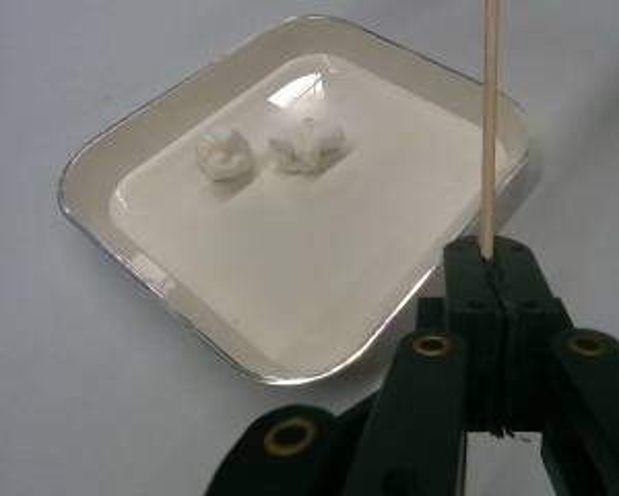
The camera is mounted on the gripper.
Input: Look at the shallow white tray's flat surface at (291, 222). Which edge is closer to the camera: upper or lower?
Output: Lower
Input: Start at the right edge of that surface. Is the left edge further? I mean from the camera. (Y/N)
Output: Y
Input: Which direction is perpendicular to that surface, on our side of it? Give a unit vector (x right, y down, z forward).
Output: x=-0.24, y=-0.51, z=-0.83
